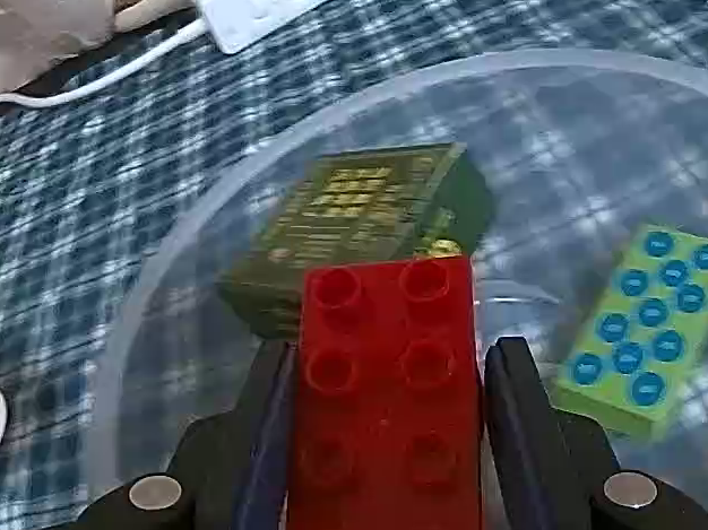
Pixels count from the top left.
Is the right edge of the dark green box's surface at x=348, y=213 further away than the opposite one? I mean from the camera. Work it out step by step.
Normal (right, down, forward): x=-0.48, y=-0.67, z=-0.56
Result: No.

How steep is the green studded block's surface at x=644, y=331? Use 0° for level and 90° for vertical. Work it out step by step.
Normal (right, down, forward): x=-0.34, y=-0.65, z=-0.68
Up: x=-0.35, y=-0.65, z=-0.67
Result: 1 deg.

